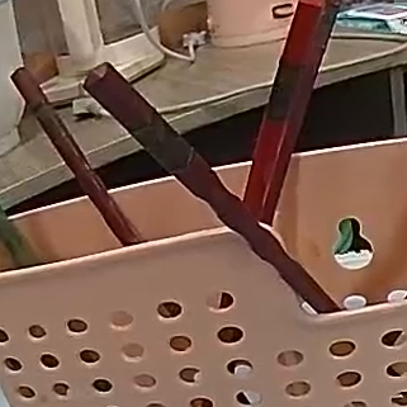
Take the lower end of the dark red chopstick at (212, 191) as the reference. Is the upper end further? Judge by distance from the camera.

no

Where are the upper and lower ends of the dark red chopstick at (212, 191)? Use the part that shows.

(91, 71) and (333, 314)

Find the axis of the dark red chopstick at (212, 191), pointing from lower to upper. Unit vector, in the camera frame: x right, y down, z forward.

x=-0.56, y=-0.55, z=-0.62

